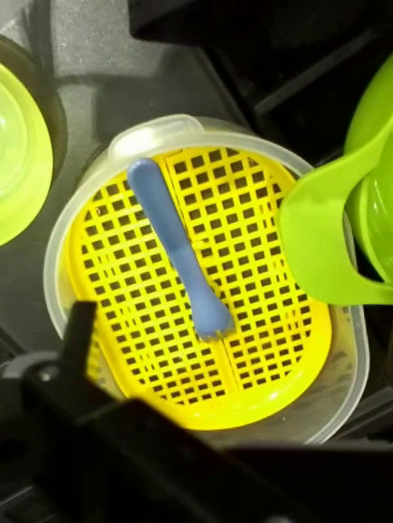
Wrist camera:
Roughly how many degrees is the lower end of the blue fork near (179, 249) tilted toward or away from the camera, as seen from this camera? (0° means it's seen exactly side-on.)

47 degrees away

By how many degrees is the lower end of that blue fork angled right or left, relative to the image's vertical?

25 degrees right

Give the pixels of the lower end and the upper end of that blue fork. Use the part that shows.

(221, 338) and (137, 160)

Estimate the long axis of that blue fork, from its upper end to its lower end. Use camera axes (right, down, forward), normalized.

x=0.27, y=0.62, z=0.73

